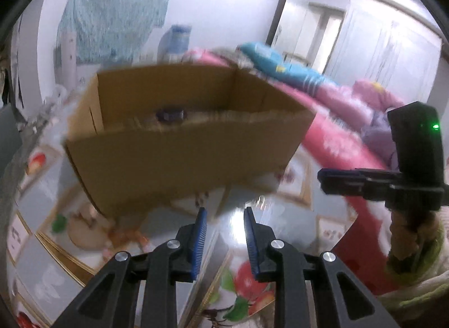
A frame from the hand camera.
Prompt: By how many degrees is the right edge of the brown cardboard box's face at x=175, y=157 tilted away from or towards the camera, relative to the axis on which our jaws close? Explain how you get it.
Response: Normal (right, down, forward): x=0.47, y=0.69, z=-0.55
Line between the fingertips: x=1.00, y=0.01, z=0.00
Result: 28° away from the camera

